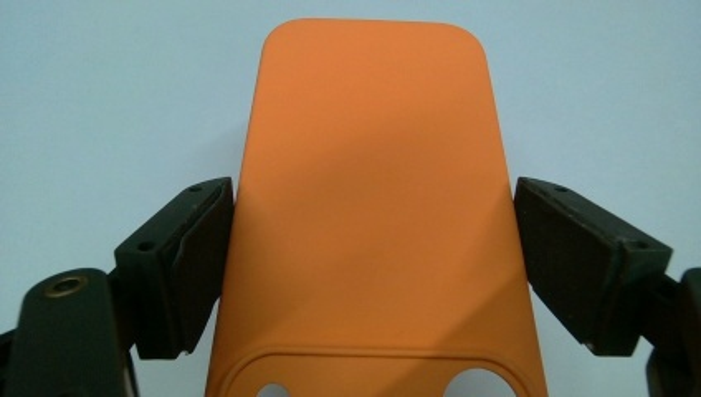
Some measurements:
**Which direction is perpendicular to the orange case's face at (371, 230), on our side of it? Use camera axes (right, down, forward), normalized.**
[0.03, -0.40, -0.91]

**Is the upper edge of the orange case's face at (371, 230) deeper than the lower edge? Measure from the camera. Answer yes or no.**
yes

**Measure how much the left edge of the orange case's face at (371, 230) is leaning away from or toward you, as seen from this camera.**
toward by 5 degrees

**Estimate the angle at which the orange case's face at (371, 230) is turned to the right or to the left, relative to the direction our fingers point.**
right by 2 degrees

